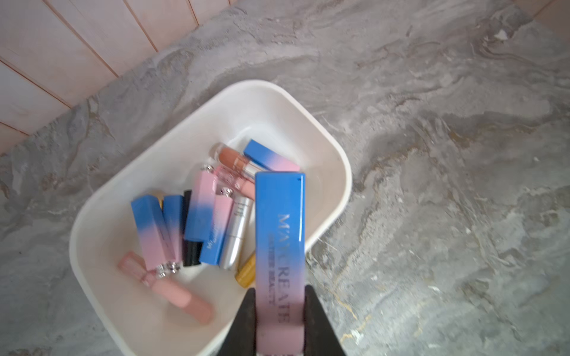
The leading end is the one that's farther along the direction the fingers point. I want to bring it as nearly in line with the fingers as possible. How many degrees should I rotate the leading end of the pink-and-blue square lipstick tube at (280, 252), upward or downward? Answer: Turn it 64° downward
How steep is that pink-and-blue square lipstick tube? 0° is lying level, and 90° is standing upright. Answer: 15°
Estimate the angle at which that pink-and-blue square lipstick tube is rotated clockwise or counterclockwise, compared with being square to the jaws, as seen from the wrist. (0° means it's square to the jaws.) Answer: 0°
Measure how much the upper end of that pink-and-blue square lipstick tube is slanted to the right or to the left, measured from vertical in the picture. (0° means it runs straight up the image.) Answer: 0°
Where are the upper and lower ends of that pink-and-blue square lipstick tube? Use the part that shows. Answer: (280, 172) and (280, 354)
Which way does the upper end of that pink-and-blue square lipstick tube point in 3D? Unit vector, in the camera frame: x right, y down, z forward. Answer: x=0.00, y=-1.00, z=0.00
